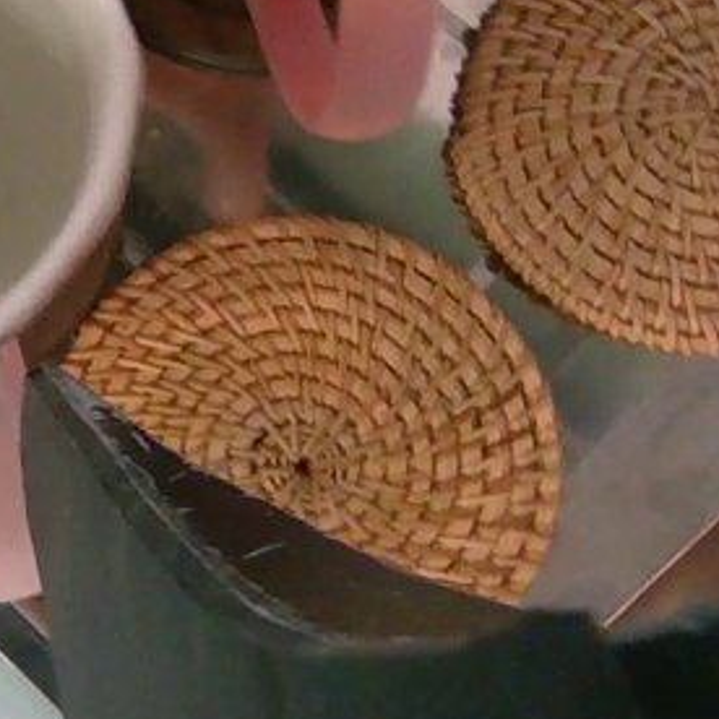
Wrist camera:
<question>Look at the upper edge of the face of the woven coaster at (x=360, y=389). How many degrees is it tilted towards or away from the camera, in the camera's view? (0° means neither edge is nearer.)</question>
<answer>2 deg towards</answer>
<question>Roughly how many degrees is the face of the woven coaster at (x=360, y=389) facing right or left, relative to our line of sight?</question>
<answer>13 deg right</answer>
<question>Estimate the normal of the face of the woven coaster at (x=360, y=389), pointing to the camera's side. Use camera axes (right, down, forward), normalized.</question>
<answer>x=0.23, y=0.02, z=-0.97</answer>
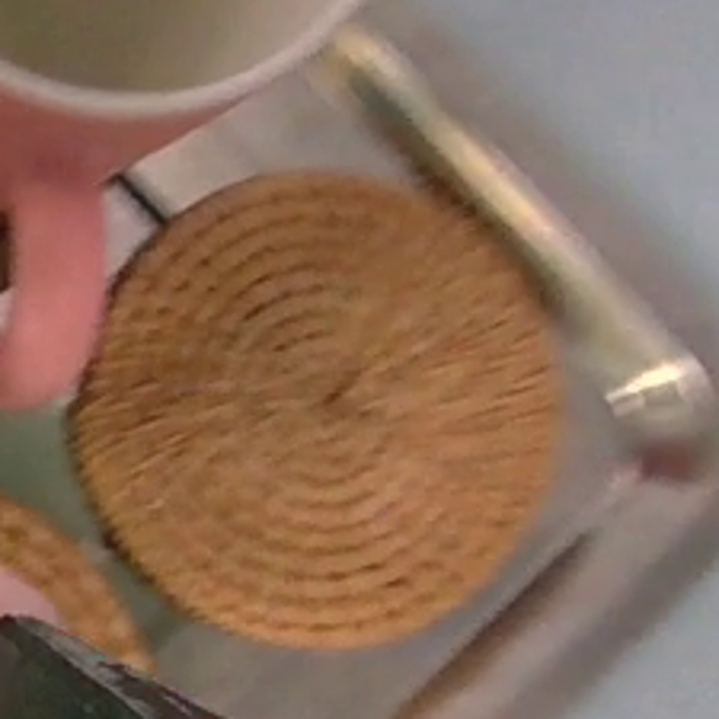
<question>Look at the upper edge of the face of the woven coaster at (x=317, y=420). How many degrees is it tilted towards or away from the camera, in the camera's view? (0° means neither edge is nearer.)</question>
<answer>6 deg away</answer>
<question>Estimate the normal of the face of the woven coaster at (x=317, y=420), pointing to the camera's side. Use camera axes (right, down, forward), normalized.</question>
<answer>x=0.50, y=-0.13, z=-0.86</answer>
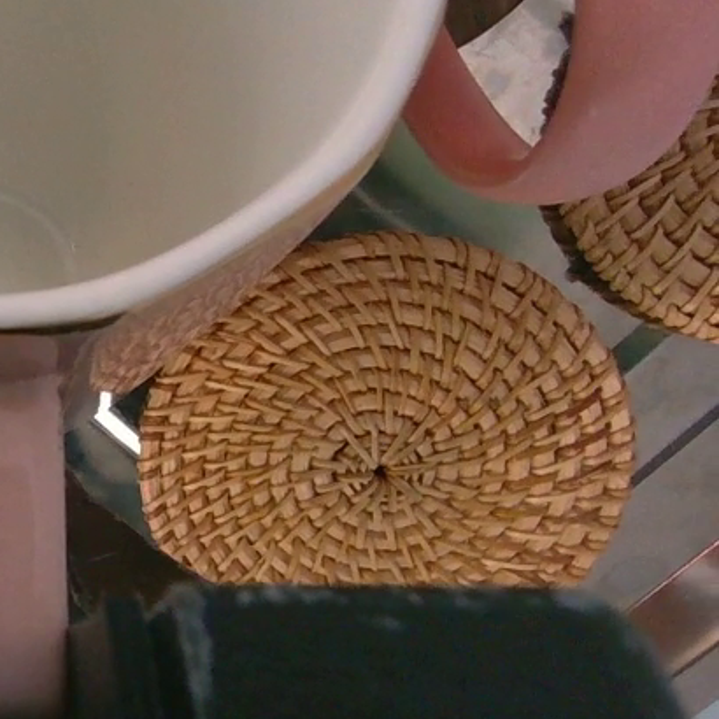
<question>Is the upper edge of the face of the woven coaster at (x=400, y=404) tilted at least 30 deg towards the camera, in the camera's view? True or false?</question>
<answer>false</answer>
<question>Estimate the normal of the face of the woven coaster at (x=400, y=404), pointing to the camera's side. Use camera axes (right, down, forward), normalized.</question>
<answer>x=0.28, y=0.18, z=-0.94</answer>
